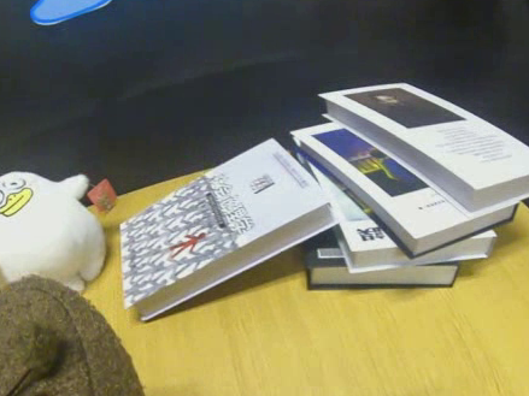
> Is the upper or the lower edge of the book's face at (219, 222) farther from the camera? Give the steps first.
Normal (right, down, forward): x=-0.42, y=-0.69, z=-0.58
Result: the upper edge
